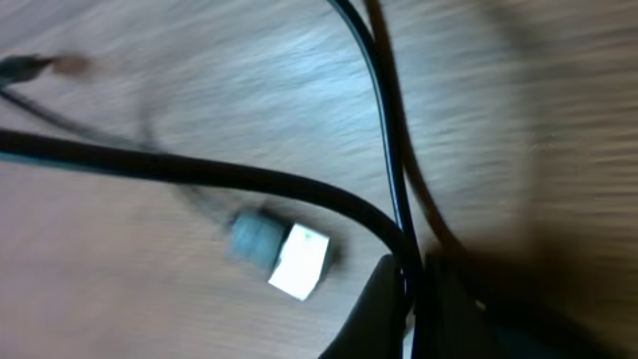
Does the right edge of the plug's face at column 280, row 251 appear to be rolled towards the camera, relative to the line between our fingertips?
Yes
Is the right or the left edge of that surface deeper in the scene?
The left edge
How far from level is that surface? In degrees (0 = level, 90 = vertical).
2 degrees
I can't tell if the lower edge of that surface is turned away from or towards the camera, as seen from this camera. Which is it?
Away from the camera
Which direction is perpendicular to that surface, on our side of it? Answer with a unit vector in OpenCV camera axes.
(-0.64, 0.23, -0.74)
